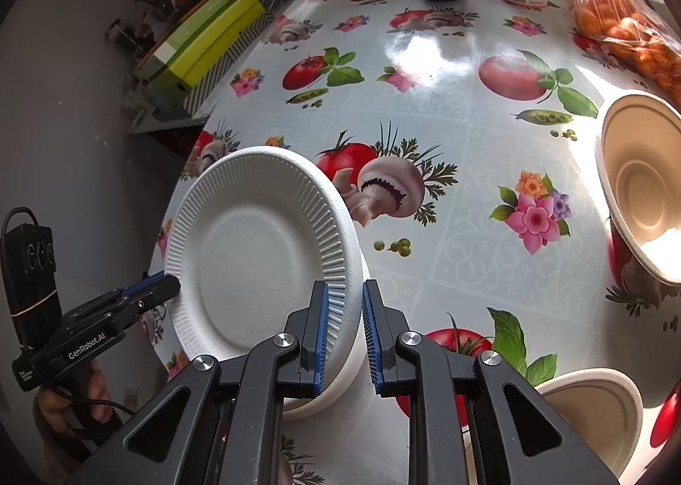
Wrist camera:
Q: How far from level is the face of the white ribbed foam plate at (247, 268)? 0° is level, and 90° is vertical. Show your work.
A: Normal (right, down, forward): x=-0.42, y=-0.12, z=-0.90
Up: x=-0.41, y=-0.28, z=-0.87
Result: 9 degrees.
